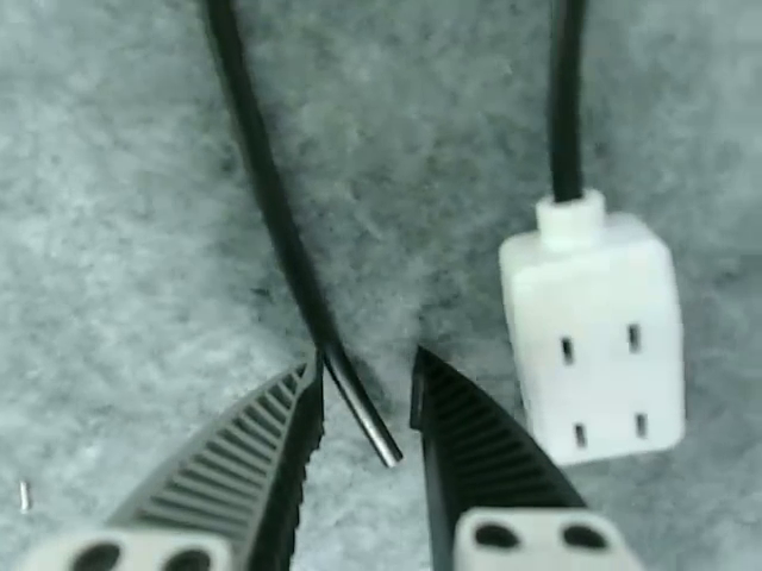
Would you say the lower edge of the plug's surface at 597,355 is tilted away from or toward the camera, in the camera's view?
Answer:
Away from the camera
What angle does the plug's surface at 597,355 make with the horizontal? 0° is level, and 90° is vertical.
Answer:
2°
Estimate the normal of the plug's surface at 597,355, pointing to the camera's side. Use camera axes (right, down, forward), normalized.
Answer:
[-0.01, 0.40, -0.92]
